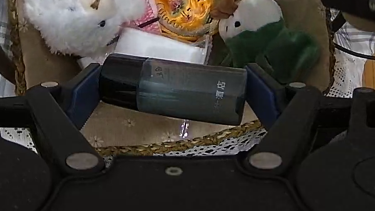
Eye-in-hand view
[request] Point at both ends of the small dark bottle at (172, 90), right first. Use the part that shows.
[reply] (244, 102) and (100, 74)
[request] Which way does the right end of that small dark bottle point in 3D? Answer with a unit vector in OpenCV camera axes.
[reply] x=0.98, y=0.18, z=-0.07
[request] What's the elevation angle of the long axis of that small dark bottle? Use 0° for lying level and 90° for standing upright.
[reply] 19 degrees
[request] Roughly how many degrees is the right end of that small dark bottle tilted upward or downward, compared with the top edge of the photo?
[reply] 11 degrees down
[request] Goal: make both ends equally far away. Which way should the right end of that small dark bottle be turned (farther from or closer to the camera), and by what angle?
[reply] turn it 8 degrees farther from the camera
